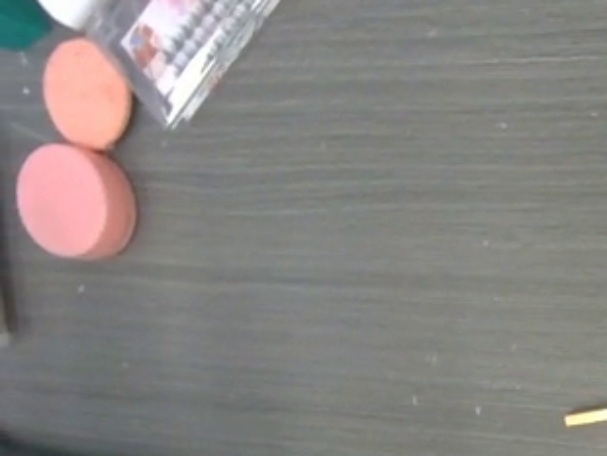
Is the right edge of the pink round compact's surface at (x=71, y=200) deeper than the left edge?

No

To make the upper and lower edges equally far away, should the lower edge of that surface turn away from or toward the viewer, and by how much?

Turn it away from the viewer by 5 degrees

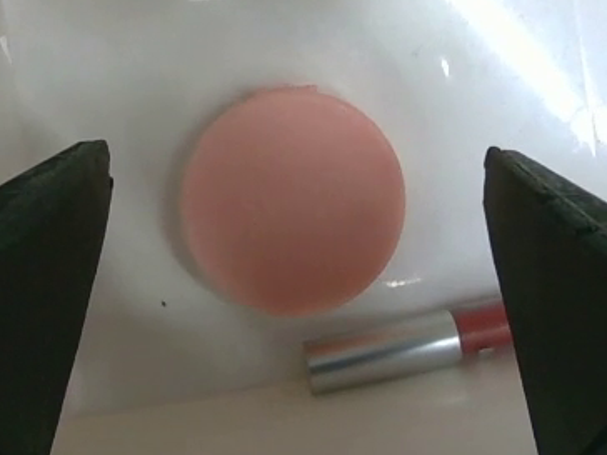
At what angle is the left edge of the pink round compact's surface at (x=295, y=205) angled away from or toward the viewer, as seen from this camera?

Toward by 6 degrees

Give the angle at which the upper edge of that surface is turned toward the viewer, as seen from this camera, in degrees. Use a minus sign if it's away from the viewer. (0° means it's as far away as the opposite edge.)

10

